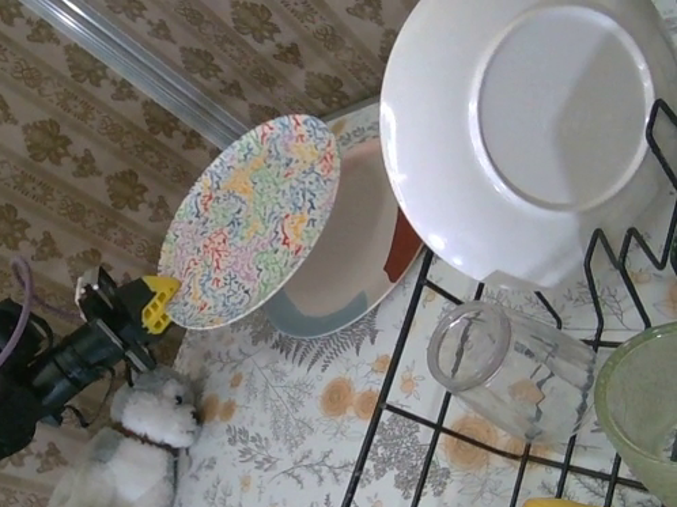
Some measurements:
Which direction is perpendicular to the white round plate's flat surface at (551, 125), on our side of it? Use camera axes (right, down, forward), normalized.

[0.31, 0.00, -0.95]

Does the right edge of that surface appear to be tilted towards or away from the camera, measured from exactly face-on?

away

